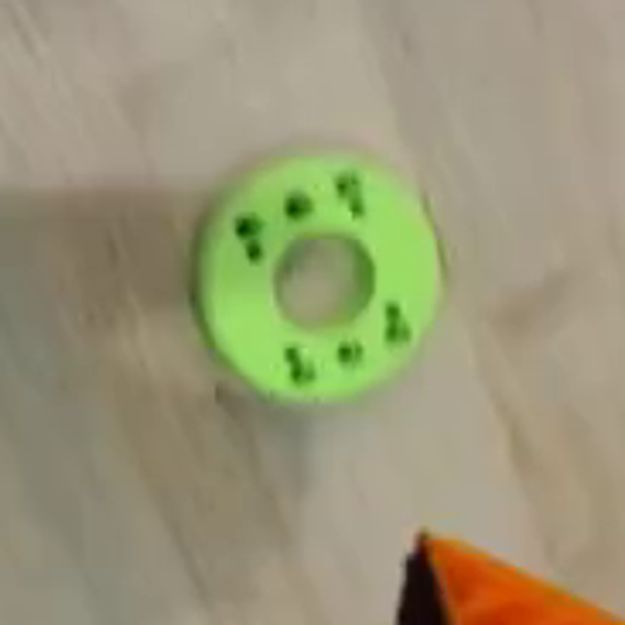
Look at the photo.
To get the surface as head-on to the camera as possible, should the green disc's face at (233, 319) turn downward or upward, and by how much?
Turn it up by 4°.

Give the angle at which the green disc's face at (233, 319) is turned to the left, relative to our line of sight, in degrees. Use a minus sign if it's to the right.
-15

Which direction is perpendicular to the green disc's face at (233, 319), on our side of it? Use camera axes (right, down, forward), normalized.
x=0.31, y=0.07, z=-0.95

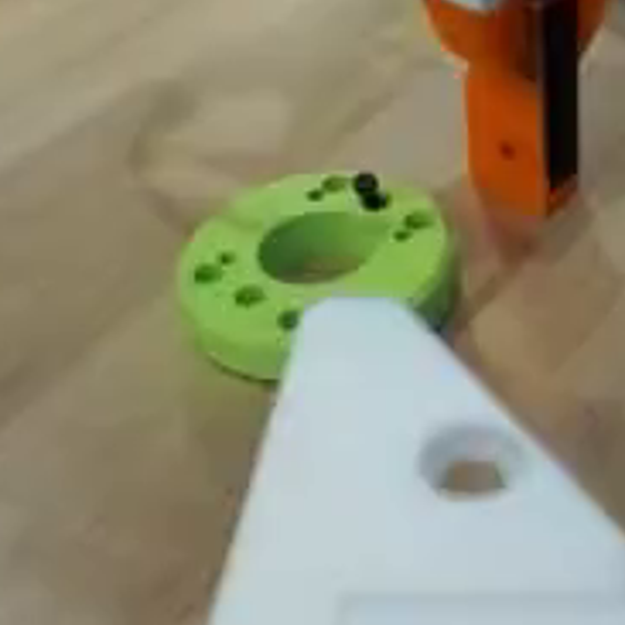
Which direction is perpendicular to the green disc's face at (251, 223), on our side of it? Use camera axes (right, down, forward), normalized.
x=-0.16, y=-0.73, z=-0.67

